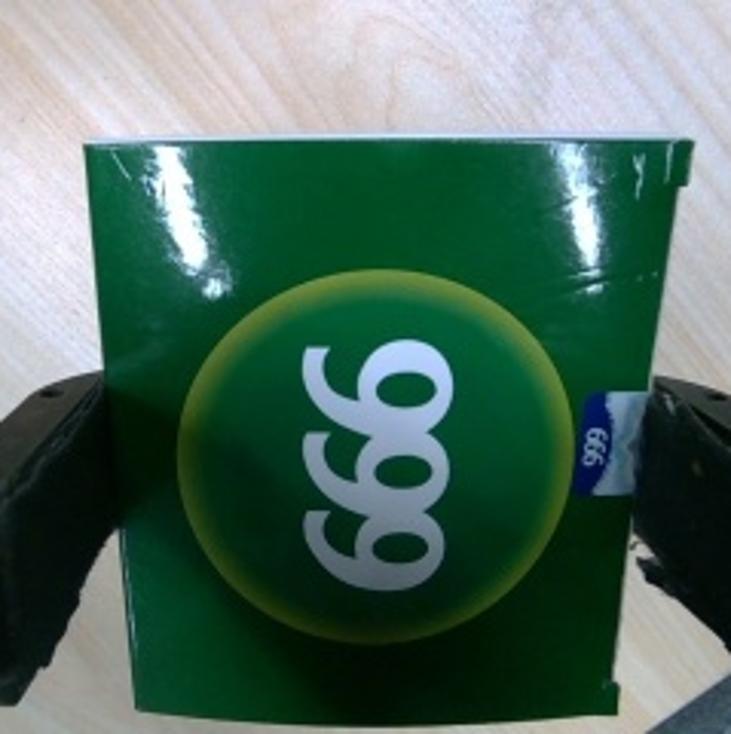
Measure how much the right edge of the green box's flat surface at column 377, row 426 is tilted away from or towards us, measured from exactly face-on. 4 degrees away
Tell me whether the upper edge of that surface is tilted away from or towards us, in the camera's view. towards
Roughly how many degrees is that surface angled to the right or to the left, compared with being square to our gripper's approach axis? 2 degrees left
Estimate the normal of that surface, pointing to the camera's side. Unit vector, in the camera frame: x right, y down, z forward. x=0.05, y=0.24, z=-0.97
